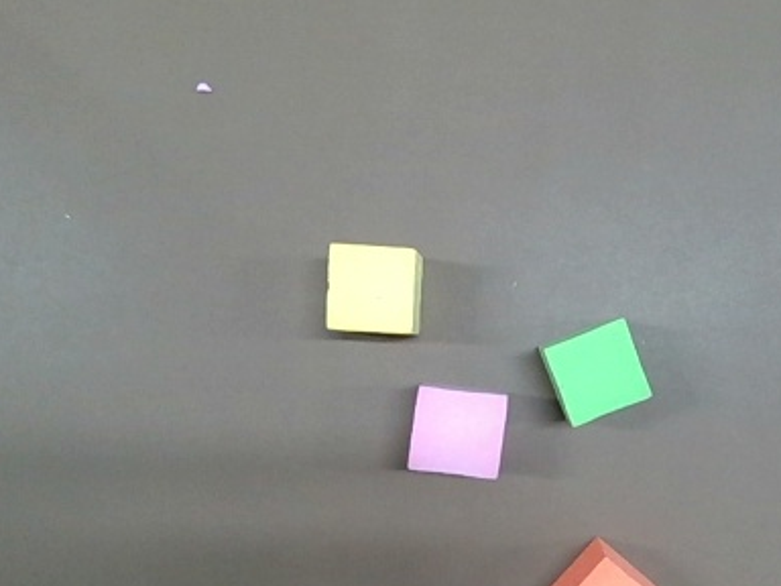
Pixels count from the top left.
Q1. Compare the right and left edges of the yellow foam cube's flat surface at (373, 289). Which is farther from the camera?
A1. Left

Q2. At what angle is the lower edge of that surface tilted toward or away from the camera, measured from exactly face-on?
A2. Toward by 3 deg

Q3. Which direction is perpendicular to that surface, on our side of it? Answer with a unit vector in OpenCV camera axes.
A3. [-0.16, -0.04, -0.99]

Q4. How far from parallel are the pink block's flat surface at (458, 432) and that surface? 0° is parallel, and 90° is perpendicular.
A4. 2 deg

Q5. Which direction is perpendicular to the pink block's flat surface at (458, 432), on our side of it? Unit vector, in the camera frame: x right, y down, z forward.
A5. [-0.17, -0.08, -0.98]

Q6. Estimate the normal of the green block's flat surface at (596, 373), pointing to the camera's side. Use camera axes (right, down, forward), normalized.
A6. [-0.19, -0.07, -0.98]

